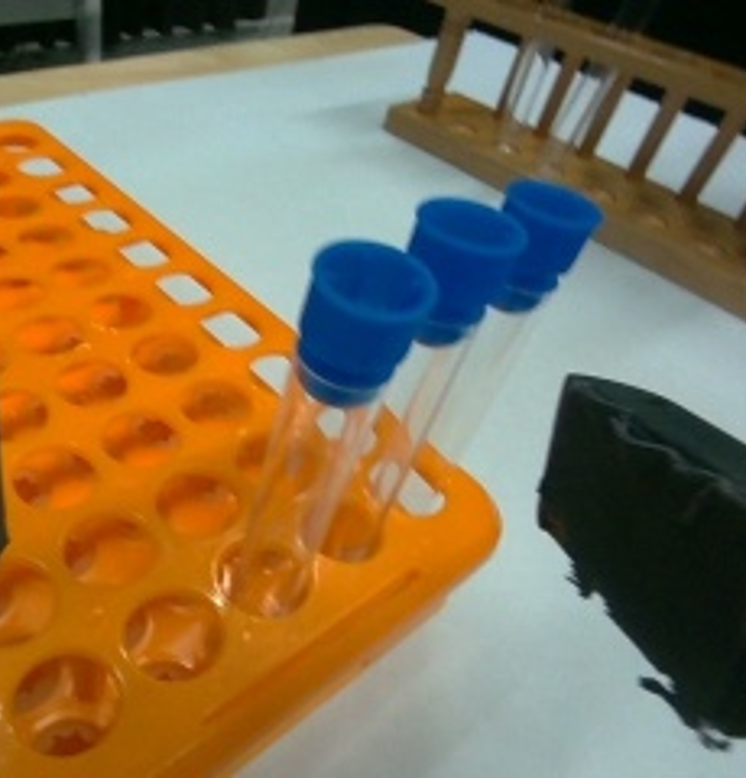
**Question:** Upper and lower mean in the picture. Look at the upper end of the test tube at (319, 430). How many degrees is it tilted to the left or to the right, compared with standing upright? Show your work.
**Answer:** Ends: upper (385, 246); lower (254, 614)
Axis, lower to upper (right, down, forward): x=0.28, y=-0.70, z=-0.66
Up: x=0.26, y=-0.73, z=-0.64
Result: Right by 2°.

